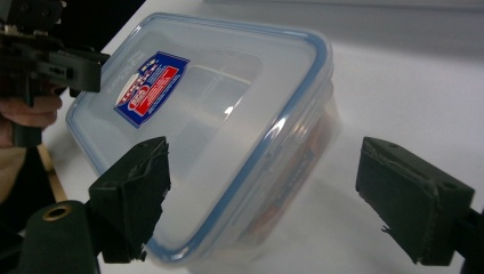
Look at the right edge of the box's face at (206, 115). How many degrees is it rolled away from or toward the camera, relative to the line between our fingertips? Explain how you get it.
Normal (right, down, forward): (-0.46, -0.41, -0.79)
Line between the fingertips: (1.00, 0.01, 0.01)
Result: 28° toward the camera
